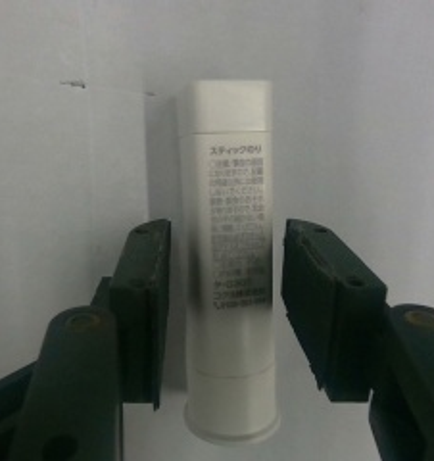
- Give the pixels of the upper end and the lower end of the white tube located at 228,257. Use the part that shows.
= 227,80 and 229,444
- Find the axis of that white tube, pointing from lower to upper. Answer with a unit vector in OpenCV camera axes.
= [-0.01, -0.99, -0.15]
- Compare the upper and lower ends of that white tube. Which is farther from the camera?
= Lower.
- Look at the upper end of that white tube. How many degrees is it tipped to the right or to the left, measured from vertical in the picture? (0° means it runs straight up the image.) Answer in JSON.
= {"direction": "none", "degrees": 0}
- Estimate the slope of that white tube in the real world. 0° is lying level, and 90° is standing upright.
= 2°.
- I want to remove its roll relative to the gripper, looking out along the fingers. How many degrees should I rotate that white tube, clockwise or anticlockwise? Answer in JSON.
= {"turn": "clockwise", "degrees": 1}
